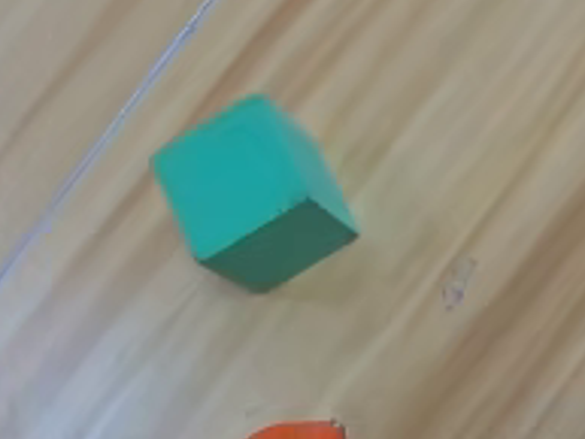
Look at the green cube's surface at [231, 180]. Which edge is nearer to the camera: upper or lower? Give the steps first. Normal (right, down, forward): x=-0.43, y=-0.29, z=-0.86
Result: the lower edge
